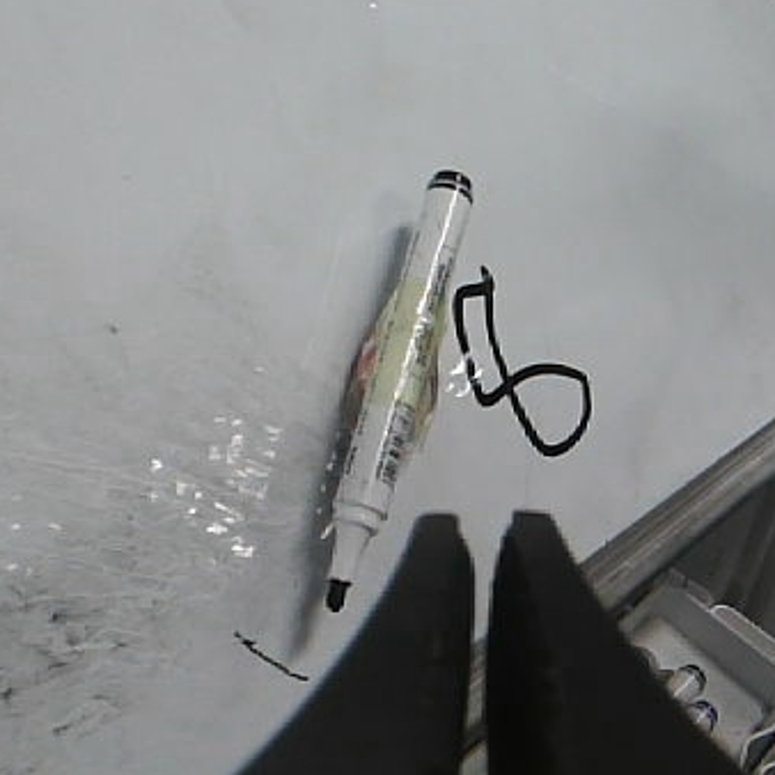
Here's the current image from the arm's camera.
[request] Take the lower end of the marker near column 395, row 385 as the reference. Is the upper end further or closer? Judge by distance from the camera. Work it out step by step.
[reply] Ends: upper column 452, row 171; lower column 334, row 611
Axis, lower to upper (right, down, forward): x=0.23, y=-0.87, z=0.43
Result: further
